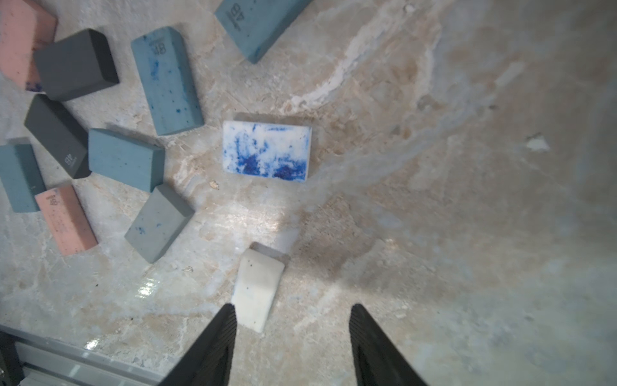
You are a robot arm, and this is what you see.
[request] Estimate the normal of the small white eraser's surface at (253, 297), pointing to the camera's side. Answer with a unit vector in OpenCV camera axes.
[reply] [-0.13, 0.22, -0.97]
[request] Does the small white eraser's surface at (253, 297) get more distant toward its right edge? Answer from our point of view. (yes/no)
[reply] No.
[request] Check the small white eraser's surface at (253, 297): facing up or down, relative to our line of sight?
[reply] Down.
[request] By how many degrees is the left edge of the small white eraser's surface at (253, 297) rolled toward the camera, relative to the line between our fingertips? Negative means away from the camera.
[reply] -11
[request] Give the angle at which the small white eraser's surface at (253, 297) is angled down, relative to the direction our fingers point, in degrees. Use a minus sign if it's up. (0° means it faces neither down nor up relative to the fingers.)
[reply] -13
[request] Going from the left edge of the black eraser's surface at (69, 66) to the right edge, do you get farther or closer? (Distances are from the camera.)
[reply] Closer.
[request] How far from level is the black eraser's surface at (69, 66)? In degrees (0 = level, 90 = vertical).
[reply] 0 degrees.
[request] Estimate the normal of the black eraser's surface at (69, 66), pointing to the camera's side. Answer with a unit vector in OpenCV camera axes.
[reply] [-0.15, 0.24, -0.96]
